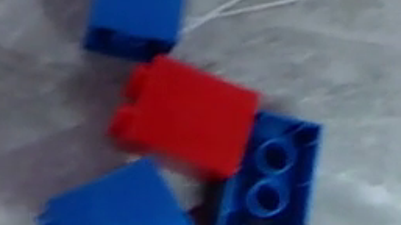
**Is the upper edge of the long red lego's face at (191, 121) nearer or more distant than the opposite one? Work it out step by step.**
Normal (right, down, forward): [0.27, -0.20, -0.94]
Result: more distant

